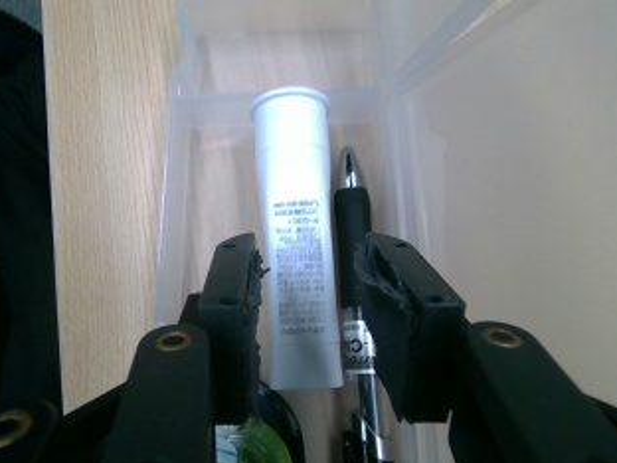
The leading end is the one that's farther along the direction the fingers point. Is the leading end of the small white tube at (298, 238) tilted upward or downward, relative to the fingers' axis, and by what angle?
63° up
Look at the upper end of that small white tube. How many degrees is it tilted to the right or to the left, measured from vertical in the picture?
4° left
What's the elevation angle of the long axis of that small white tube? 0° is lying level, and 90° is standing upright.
6°
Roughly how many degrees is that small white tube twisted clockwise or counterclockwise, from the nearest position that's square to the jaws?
4° CCW
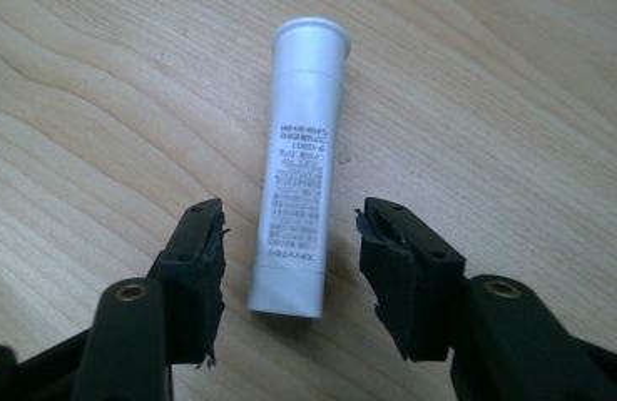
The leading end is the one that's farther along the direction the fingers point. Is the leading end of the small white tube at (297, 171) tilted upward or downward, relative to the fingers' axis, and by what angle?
59° up
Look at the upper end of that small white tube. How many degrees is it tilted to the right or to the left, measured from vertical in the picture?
6° right
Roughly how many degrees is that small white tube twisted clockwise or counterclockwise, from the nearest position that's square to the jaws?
8° CW
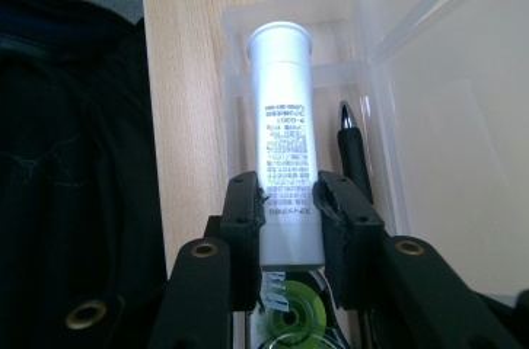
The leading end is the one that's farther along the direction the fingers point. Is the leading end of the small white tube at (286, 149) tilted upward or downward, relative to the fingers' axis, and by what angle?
57° up
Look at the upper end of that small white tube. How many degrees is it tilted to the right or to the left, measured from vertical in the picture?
4° left
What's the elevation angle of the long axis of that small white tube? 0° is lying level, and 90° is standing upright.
1°
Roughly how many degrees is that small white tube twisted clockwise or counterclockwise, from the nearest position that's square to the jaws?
4° CCW
